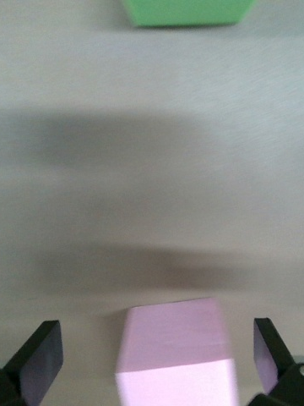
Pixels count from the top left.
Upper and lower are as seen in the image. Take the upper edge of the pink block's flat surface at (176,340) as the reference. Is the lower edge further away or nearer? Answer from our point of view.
Nearer.
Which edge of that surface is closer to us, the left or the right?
The right edge.
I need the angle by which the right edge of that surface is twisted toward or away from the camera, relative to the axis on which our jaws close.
Toward the camera by 7 deg.
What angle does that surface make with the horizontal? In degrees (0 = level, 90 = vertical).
83 deg.
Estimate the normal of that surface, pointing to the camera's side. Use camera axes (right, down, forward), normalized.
[-0.15, -0.98, -0.12]
